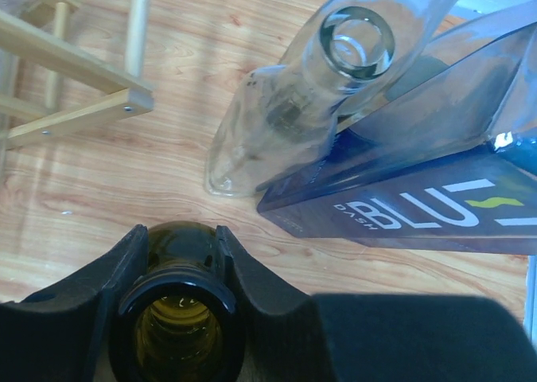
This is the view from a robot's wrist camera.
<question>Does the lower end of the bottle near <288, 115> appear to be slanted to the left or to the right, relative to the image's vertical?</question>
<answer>to the left</answer>
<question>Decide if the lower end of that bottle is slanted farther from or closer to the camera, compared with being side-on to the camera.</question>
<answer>farther from the camera</answer>
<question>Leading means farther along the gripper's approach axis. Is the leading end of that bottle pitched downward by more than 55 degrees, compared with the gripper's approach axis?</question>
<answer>yes</answer>
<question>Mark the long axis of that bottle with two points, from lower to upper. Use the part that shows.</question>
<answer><218, 201> and <373, 10></answer>
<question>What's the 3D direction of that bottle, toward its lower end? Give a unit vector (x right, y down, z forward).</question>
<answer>[-0.33, 0.27, 0.90]</answer>
